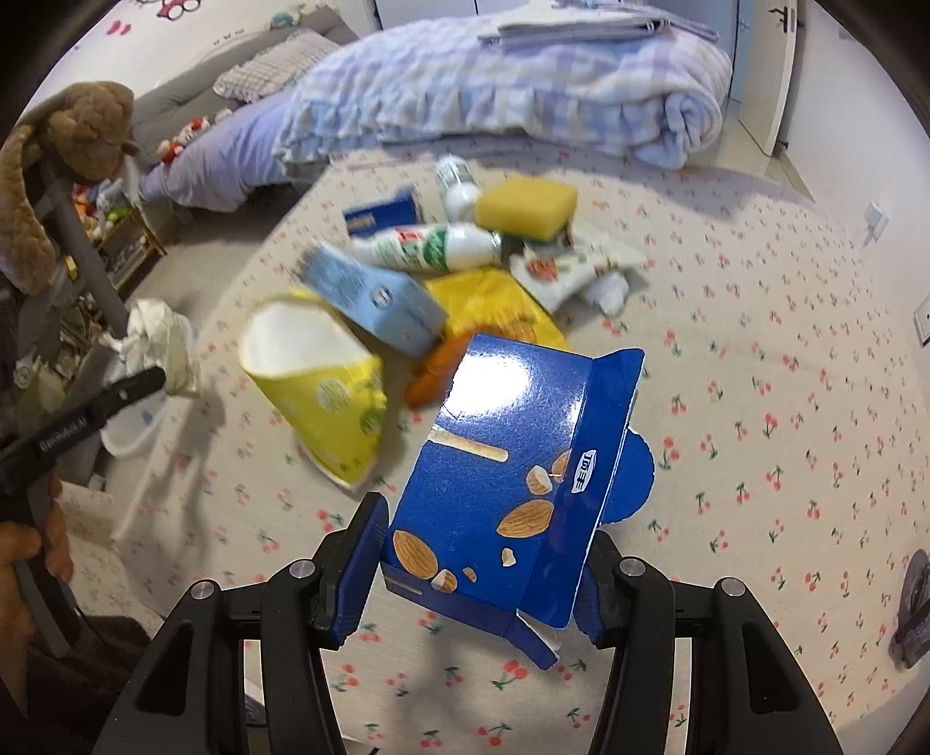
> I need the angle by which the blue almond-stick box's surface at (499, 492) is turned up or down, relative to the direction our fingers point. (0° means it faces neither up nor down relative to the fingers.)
42 deg up
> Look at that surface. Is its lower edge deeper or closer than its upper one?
closer
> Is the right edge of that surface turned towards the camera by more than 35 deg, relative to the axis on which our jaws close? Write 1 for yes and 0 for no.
0
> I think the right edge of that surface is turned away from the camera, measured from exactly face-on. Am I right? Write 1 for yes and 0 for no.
0
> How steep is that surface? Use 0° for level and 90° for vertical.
7 deg
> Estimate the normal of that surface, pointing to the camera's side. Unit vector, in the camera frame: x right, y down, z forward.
[-0.26, -0.51, -0.82]
